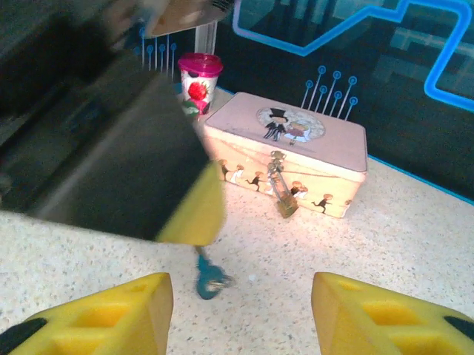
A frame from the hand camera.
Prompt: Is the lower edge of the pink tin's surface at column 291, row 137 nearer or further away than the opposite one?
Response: Nearer.

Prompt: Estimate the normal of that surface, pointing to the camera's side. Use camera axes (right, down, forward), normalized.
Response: (0.15, -0.80, -0.59)

